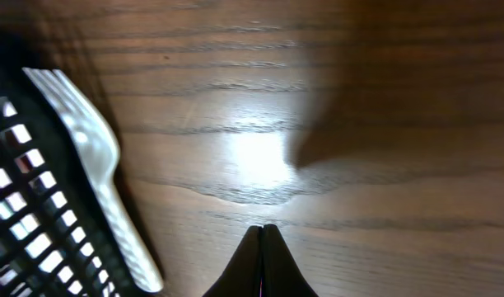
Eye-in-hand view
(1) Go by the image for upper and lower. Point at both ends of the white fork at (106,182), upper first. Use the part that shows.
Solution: (58,62) and (152,295)
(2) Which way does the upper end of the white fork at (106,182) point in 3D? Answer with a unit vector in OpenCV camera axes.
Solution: [-0.06, -0.87, -0.49]
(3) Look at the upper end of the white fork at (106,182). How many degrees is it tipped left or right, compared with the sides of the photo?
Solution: 22° left
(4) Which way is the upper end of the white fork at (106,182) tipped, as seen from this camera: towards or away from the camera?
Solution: towards
